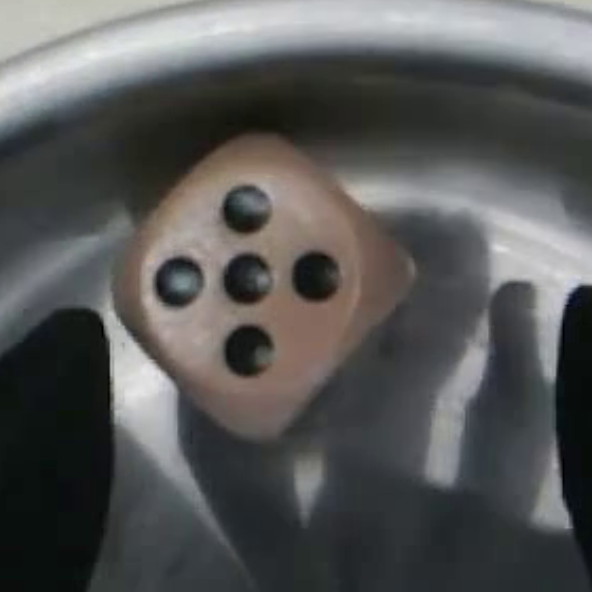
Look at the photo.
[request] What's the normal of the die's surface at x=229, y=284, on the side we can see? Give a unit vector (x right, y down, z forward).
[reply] [-0.08, 0.10, -0.99]
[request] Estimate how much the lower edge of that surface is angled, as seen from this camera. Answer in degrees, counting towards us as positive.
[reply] -5
